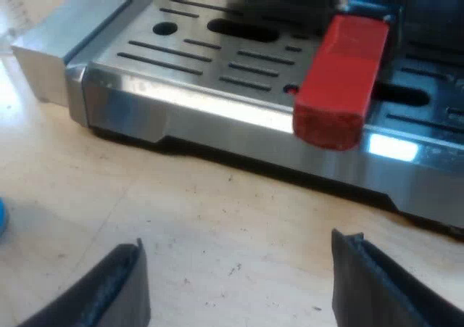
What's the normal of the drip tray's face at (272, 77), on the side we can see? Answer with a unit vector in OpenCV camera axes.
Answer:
[-0.07, -0.65, -0.75]
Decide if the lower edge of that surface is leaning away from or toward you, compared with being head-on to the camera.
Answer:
toward me
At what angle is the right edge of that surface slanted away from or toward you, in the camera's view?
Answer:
1° toward me
